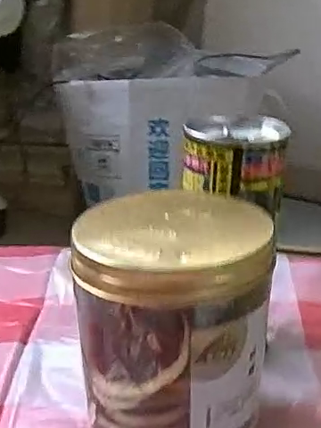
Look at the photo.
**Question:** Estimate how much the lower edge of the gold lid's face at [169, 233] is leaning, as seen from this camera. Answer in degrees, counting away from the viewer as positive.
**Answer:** -64

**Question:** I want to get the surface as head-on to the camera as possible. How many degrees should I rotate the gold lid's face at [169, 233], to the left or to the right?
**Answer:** 0 degrees

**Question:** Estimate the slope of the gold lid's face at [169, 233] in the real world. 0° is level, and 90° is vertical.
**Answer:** 2 degrees

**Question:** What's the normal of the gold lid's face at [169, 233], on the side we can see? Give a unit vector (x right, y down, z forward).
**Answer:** [0.00, -0.91, -0.41]

